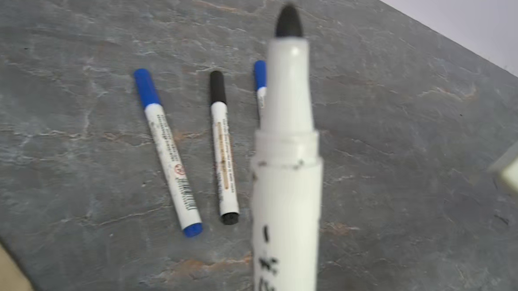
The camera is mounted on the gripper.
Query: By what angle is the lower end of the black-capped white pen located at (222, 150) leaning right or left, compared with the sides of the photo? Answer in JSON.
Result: {"direction": "right", "degrees": 5}
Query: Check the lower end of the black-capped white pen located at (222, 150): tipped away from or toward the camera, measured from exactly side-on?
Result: Toward.
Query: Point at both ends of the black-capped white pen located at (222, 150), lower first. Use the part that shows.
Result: (229, 225) and (215, 71)
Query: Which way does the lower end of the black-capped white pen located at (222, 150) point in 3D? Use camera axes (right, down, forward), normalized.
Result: x=0.13, y=0.85, z=-0.52
